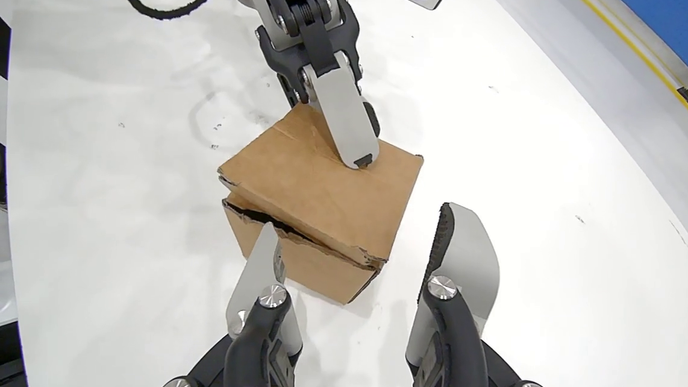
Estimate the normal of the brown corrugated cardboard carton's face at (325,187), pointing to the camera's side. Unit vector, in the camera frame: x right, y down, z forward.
(0.20, -0.59, -0.78)
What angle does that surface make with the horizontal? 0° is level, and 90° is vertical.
9 degrees
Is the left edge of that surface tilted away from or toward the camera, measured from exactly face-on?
Toward the camera
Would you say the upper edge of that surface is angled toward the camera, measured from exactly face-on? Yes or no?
No
